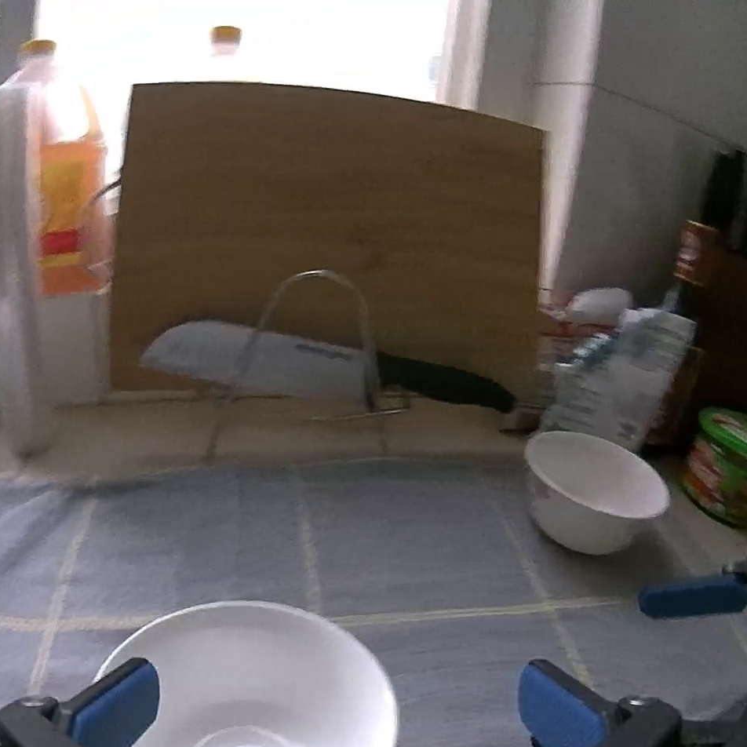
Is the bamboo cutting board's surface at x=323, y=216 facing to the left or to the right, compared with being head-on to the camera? Right
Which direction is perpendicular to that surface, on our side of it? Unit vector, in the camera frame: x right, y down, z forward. (0.26, 0.08, -0.96)
